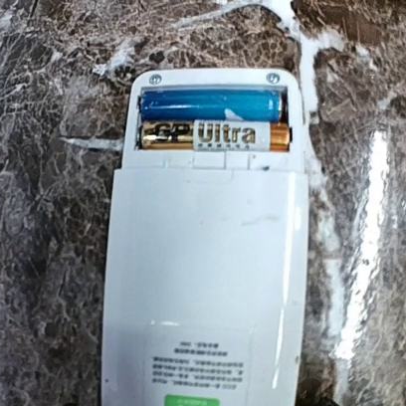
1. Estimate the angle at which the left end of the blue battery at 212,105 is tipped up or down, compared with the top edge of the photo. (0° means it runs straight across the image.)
0 degrees.
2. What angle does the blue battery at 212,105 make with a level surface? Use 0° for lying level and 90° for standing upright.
1 degree.
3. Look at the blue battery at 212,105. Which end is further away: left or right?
Left.
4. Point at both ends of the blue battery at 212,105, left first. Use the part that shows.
140,107 and 284,106
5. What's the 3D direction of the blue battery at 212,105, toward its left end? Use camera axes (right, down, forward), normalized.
[-0.99, -0.04, 0.16]
